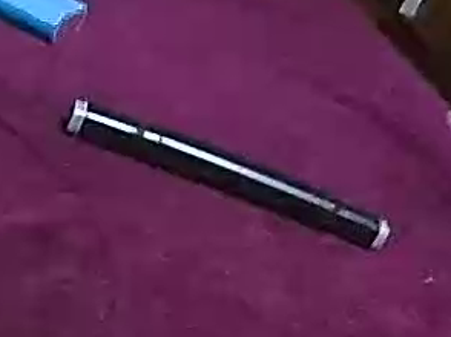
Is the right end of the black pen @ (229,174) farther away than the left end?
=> Yes
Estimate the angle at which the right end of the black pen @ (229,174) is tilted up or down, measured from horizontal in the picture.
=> Down by 21°
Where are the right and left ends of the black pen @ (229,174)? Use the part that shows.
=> (387,240) and (68,116)
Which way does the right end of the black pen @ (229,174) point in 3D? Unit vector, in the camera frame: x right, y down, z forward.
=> (0.90, 0.35, 0.26)
